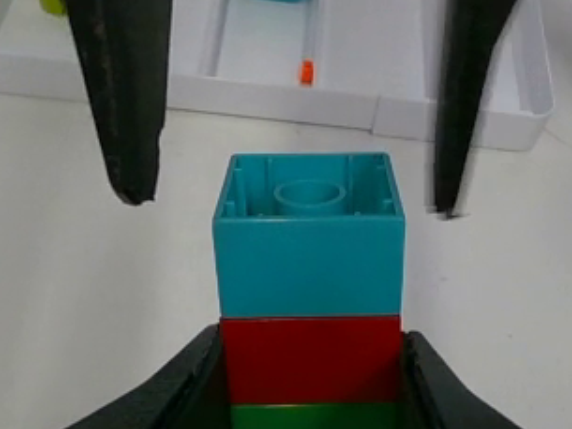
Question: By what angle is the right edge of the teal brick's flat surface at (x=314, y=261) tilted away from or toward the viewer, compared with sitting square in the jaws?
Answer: away by 3 deg

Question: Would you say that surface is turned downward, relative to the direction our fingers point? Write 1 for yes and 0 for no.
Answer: 0

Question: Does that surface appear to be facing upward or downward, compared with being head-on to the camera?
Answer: down

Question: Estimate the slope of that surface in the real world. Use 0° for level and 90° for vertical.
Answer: 60 deg

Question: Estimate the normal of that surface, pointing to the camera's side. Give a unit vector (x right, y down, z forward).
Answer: [-0.03, 0.43, -0.90]

